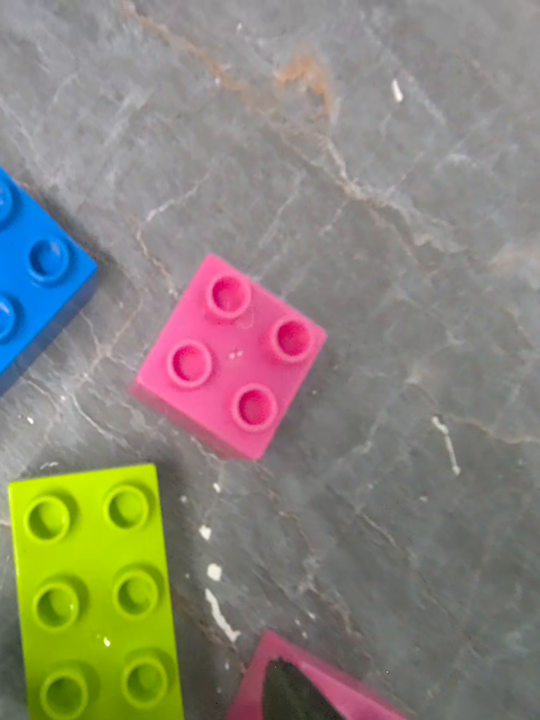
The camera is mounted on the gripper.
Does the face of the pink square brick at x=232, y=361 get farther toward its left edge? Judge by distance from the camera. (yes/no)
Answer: no
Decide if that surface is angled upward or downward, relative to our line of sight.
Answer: up
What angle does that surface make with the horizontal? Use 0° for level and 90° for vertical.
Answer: 2°
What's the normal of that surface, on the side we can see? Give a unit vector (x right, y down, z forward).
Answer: (0.35, -0.19, -0.92)
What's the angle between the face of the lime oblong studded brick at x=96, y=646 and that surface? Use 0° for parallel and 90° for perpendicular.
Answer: 3°
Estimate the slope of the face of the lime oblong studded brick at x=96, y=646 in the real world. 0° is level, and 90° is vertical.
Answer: 1°
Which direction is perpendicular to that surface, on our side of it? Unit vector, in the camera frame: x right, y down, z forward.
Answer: (0.40, -0.17, -0.90)
